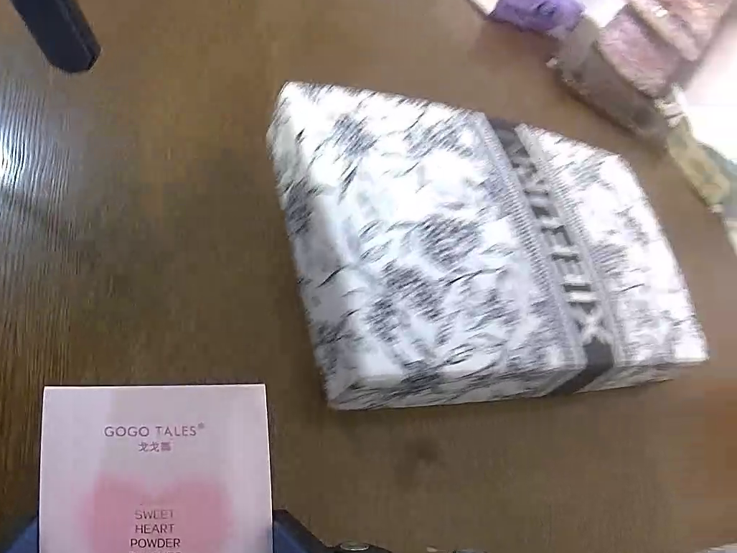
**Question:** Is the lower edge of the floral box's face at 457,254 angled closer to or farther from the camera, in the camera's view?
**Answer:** closer to the camera

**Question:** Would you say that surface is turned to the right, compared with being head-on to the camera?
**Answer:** yes

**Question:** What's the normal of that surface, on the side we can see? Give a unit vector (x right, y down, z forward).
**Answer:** x=0.40, y=-0.48, z=-0.78

